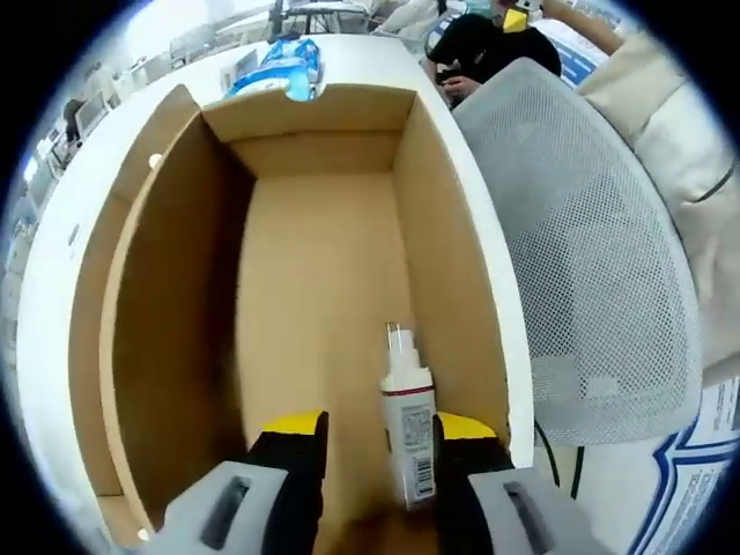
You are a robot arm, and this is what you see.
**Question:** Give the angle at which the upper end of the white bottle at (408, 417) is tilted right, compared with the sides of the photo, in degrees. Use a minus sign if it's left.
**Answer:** -5

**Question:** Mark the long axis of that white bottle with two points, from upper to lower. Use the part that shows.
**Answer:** (399, 323) and (415, 509)

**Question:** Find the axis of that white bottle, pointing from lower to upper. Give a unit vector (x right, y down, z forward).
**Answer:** x=-0.07, y=-0.92, z=0.39

